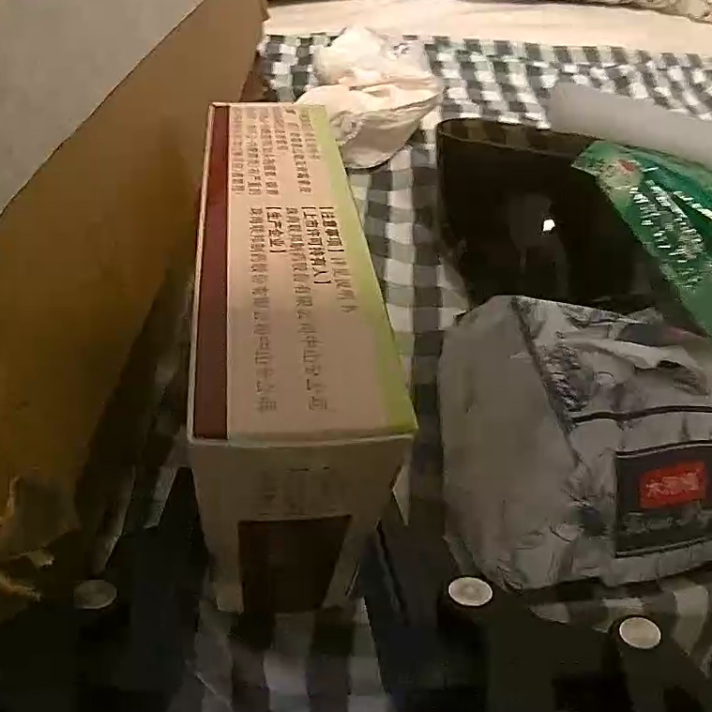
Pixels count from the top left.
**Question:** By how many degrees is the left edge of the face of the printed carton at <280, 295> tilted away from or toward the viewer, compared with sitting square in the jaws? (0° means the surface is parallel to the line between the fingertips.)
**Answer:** 1 degree away from the viewer

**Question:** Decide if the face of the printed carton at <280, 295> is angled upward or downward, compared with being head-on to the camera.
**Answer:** upward

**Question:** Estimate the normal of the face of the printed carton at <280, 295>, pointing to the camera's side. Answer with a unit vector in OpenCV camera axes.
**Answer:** x=0.10, y=-0.65, z=-0.76

